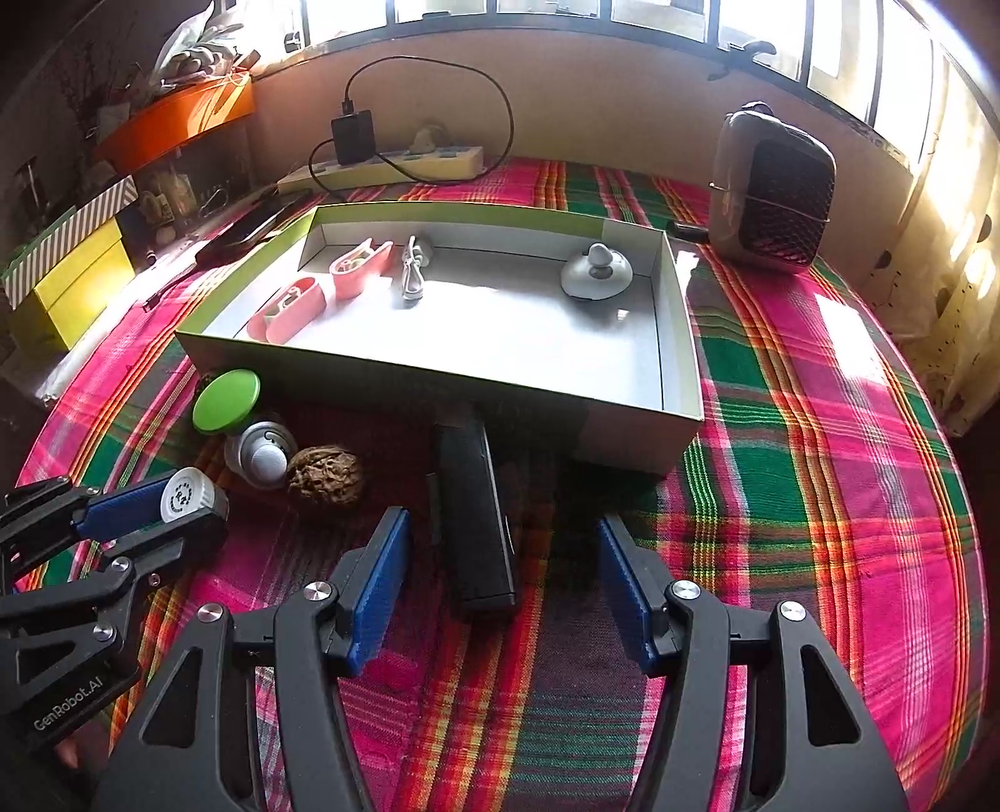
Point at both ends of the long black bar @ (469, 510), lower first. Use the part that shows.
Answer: (489, 614) and (451, 405)
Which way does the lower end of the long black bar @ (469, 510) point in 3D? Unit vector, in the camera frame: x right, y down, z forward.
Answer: x=0.20, y=0.79, z=-0.59
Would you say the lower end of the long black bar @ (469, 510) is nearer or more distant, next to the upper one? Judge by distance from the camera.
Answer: Nearer
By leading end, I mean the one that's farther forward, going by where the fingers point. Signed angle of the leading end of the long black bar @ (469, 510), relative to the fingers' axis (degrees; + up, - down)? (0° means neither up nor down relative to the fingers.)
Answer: 40
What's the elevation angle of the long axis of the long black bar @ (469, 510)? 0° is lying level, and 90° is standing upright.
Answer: 3°
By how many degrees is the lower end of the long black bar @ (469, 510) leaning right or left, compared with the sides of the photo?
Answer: 10° right
